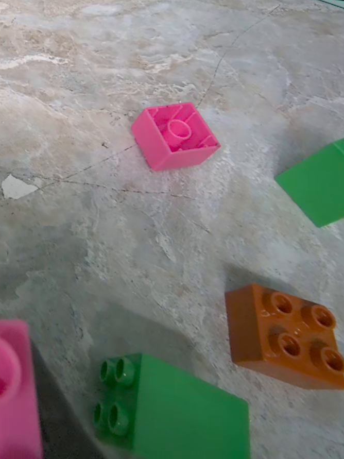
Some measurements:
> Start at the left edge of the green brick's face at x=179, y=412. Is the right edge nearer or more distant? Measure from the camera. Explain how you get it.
Normal (right, down, forward): x=0.53, y=-0.35, z=-0.77
Result: More distant
